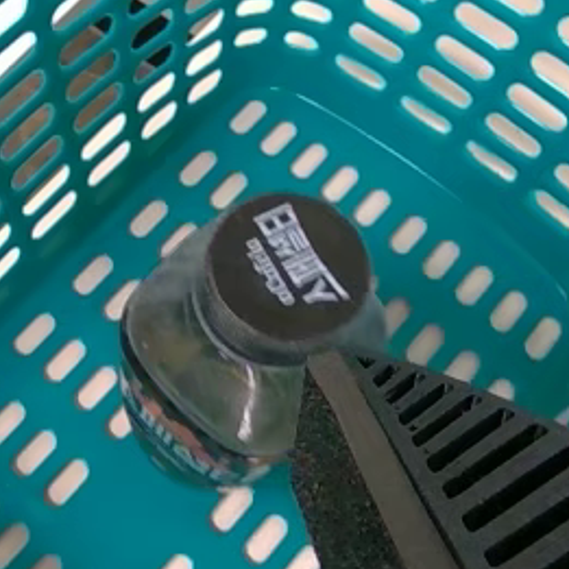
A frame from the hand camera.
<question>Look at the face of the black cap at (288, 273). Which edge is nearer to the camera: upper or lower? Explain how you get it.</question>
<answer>Normal (right, down, forward): x=0.22, y=-0.34, z=-0.91
Result: The lower edge</answer>
